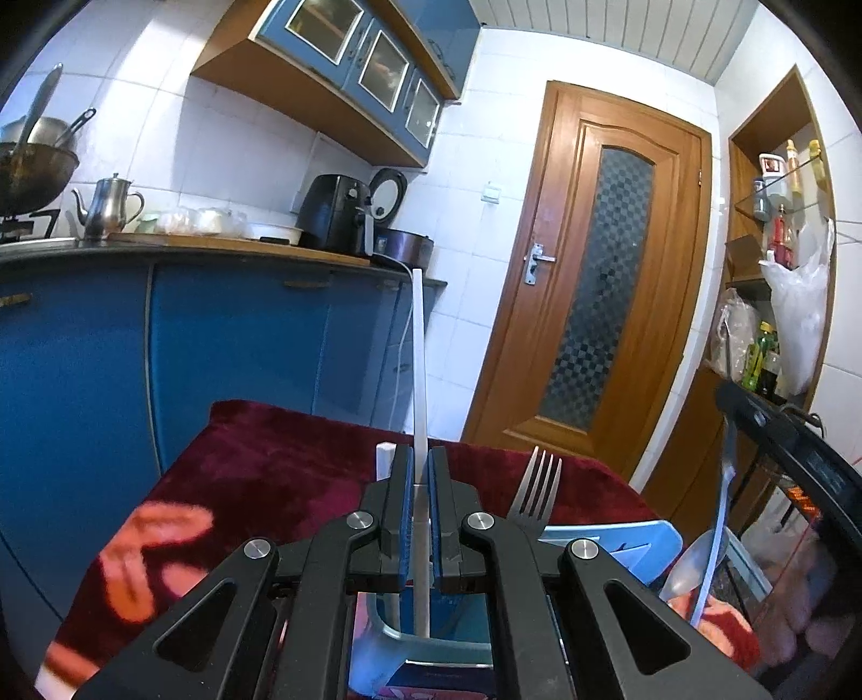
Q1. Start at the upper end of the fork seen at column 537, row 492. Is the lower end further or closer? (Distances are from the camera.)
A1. closer

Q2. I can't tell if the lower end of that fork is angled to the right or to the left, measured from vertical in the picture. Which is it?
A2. left

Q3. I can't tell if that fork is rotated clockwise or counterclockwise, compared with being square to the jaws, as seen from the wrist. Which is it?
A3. CW

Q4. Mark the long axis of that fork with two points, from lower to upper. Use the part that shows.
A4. column 522, row 535 and column 551, row 449

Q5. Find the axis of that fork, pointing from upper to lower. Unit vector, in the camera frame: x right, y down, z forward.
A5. [-0.42, 0.74, -0.54]

